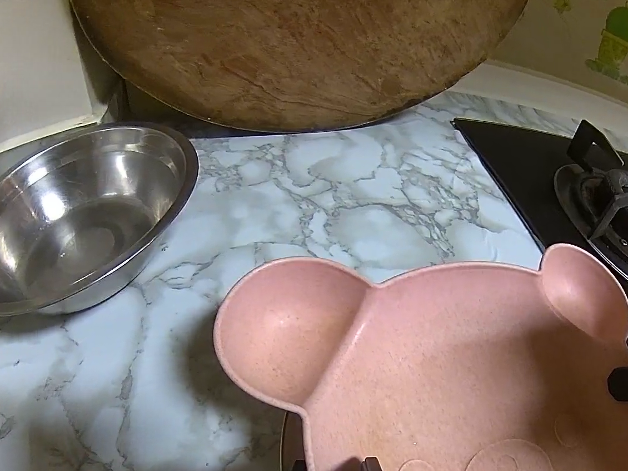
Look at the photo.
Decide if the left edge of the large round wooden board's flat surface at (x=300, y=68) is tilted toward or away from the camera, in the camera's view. Toward.
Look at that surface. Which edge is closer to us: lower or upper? Upper.
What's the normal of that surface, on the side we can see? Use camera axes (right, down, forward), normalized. x=0.25, y=0.71, z=-0.66
